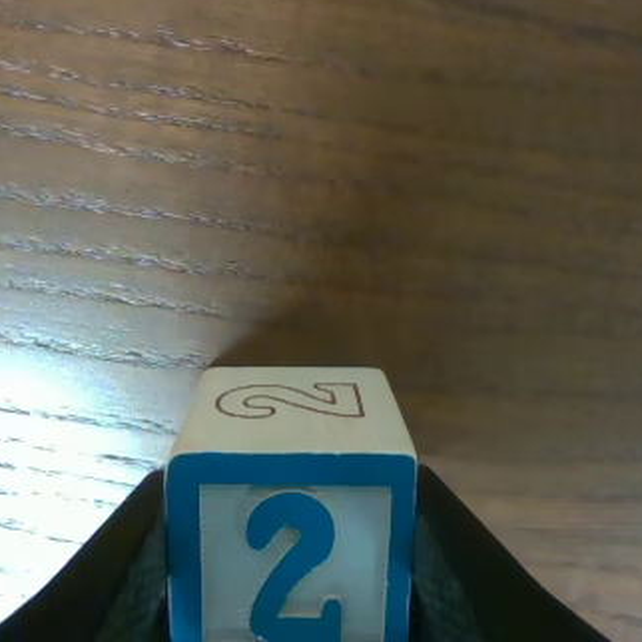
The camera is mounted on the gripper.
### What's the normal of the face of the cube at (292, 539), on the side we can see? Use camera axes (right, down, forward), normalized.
[0.09, 0.17, -0.98]

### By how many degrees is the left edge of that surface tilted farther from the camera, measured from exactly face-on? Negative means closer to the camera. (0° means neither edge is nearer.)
-3

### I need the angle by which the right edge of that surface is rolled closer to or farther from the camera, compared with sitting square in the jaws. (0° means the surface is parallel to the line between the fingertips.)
2° farther.

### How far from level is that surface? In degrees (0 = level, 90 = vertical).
7°.

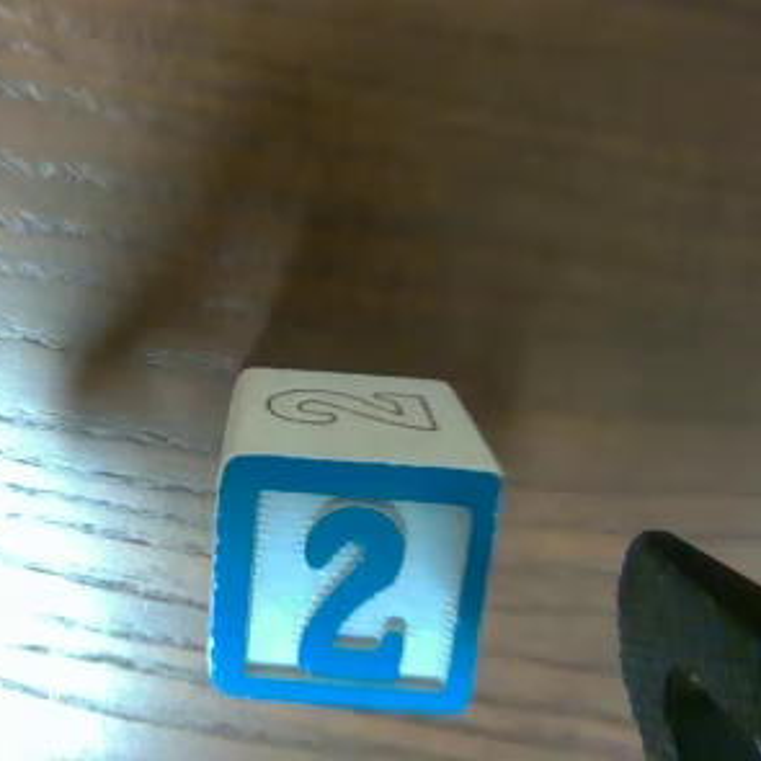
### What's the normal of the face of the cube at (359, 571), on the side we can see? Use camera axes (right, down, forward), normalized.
[0.08, 0.31, -0.95]

